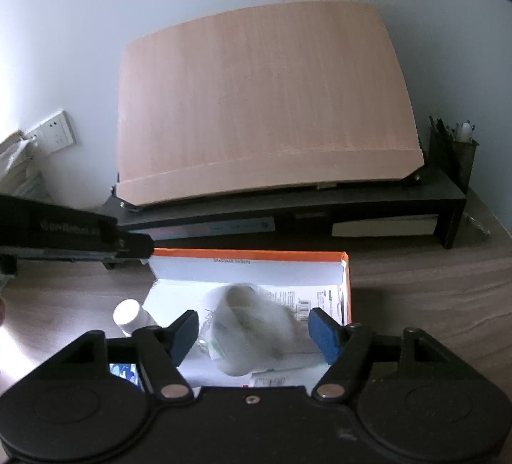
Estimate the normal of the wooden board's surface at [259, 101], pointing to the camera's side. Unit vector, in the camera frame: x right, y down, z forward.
x=-0.16, y=0.08, z=-0.98
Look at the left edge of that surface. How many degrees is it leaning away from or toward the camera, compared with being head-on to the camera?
9° away from the camera
